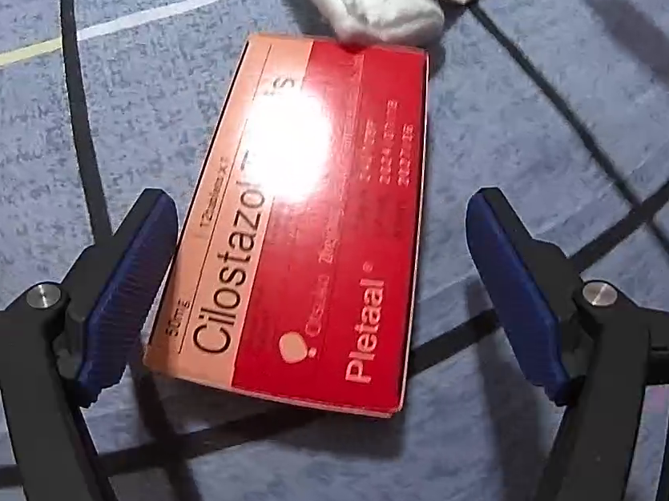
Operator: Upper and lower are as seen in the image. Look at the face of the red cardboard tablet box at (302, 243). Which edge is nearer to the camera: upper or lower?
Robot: The lower edge
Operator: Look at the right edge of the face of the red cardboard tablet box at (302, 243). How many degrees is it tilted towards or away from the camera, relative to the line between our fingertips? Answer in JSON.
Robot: {"direction": "towards", "degrees": 2}
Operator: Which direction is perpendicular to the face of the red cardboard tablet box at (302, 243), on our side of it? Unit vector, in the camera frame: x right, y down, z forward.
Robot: (0.00, -0.36, -0.93)
